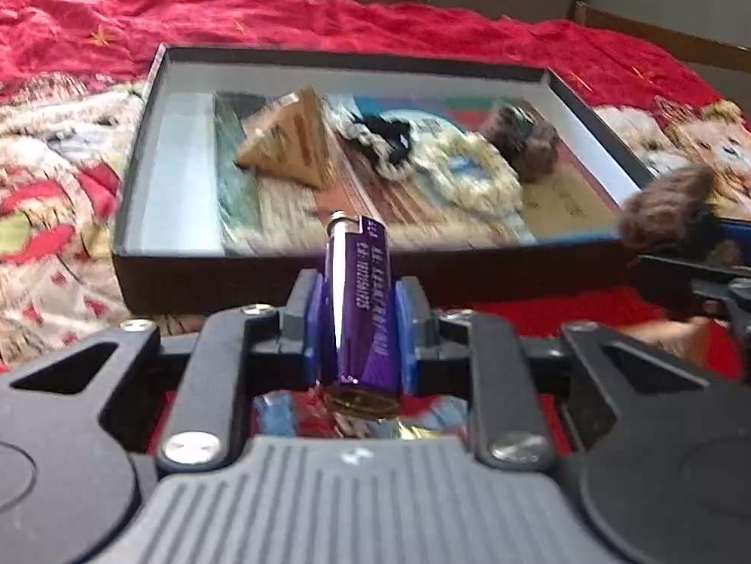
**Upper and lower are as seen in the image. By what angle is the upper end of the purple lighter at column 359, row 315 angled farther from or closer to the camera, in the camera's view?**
Farther by 45°

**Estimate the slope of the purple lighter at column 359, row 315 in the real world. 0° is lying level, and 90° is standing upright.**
4°

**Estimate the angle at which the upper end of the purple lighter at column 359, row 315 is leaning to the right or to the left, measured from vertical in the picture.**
Left by 2°

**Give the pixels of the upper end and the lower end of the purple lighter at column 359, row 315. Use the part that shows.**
column 355, row 211 and column 362, row 419

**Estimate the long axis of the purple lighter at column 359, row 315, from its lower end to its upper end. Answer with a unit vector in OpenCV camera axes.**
x=-0.05, y=-0.69, z=0.72

